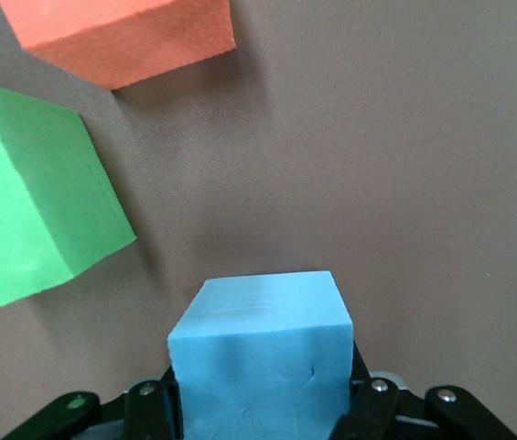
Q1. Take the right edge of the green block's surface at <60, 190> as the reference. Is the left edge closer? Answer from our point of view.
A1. yes

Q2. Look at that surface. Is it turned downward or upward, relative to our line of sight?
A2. up

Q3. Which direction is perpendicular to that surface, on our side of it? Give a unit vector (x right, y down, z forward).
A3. [0.93, -0.36, -0.06]

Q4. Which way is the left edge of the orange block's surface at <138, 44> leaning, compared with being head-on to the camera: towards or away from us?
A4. towards

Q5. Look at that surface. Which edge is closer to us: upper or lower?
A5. upper

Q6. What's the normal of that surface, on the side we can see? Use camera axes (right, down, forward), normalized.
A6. [0.34, 0.93, 0.14]

